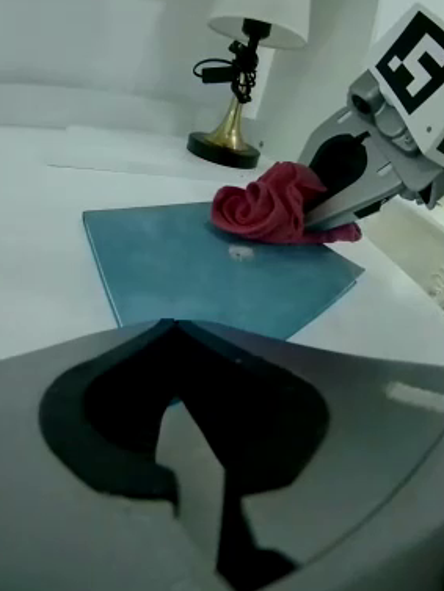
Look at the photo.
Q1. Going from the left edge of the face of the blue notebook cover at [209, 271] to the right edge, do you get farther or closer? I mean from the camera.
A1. farther

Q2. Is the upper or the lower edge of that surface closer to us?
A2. lower

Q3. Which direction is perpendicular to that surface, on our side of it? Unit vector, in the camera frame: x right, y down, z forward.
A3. [0.33, -0.64, -0.70]

